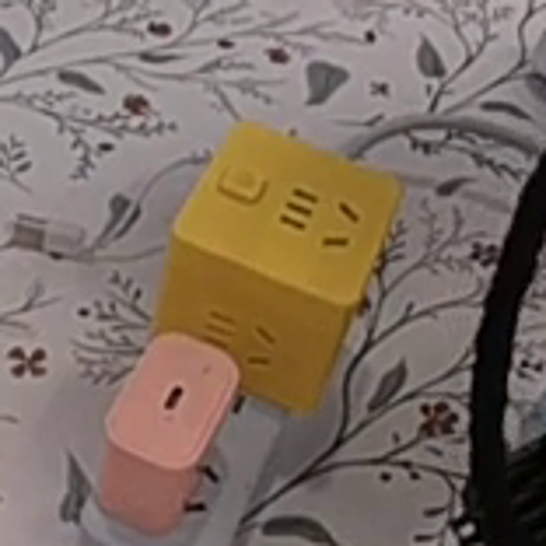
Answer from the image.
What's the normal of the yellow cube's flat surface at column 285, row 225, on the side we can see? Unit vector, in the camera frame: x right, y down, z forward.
x=0.20, y=-0.62, z=-0.75
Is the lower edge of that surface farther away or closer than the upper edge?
Closer
